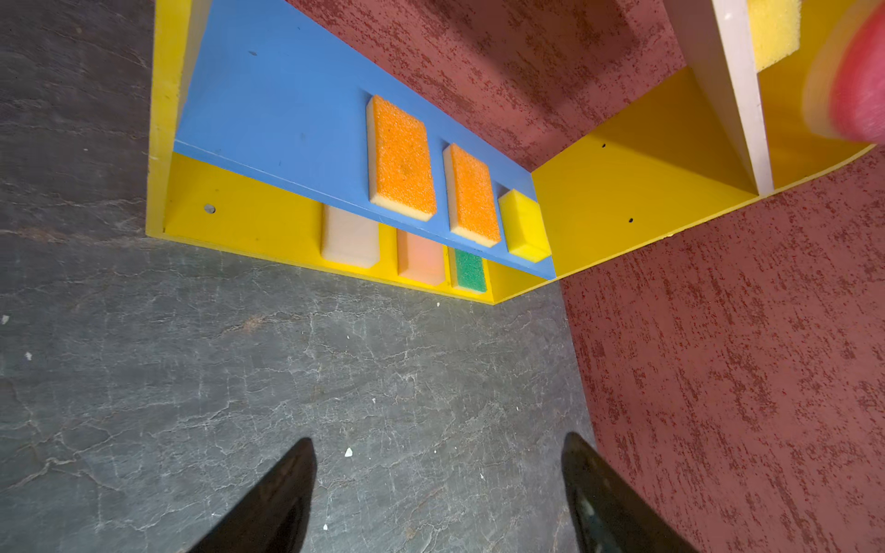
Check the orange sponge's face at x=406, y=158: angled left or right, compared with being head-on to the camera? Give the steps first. Normal (right, down, forward): (0.65, -0.34, -0.68)
Result: Right.
